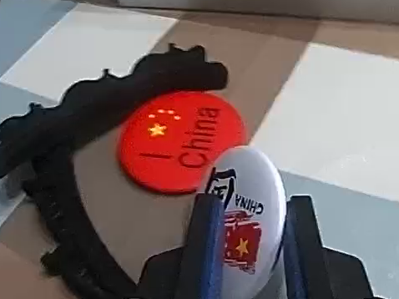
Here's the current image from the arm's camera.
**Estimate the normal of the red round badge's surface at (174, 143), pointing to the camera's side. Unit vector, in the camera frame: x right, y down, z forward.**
x=-0.14, y=-0.59, z=-0.79

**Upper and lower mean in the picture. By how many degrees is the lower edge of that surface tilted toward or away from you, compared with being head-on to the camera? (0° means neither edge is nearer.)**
38 deg toward me.

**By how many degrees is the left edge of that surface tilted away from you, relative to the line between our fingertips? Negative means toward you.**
4

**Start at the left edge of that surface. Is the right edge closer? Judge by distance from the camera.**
Yes.

